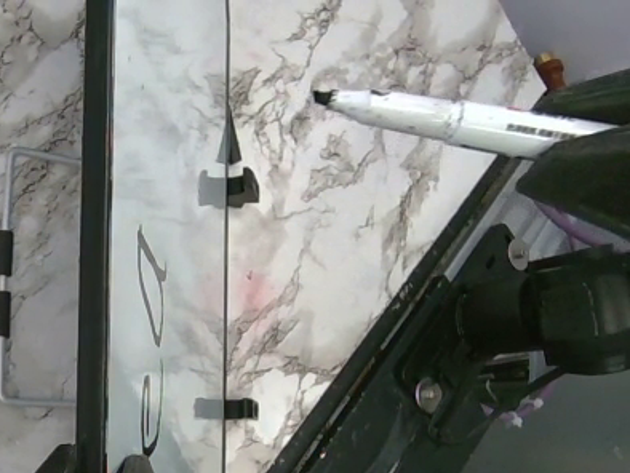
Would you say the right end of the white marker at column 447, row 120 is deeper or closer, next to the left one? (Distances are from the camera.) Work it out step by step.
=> Ends: right column 602, row 146; left column 312, row 97
Axis, left to right (right, down, forward): [0.97, 0.22, 0.14]
Result: deeper
